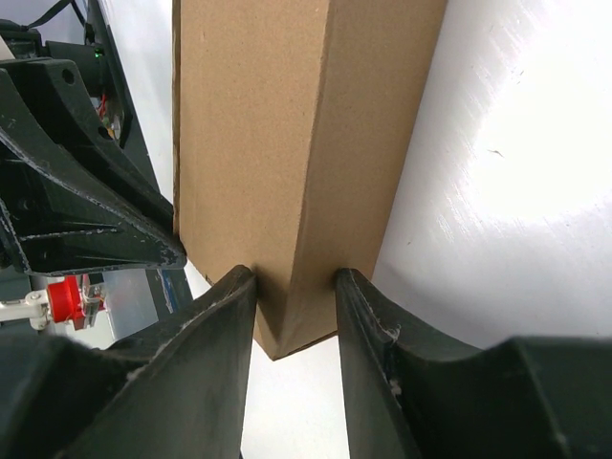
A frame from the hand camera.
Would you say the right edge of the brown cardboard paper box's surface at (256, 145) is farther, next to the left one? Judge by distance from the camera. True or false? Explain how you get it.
Normal (right, down, forward): (-0.77, 0.19, -0.61)
Result: False.

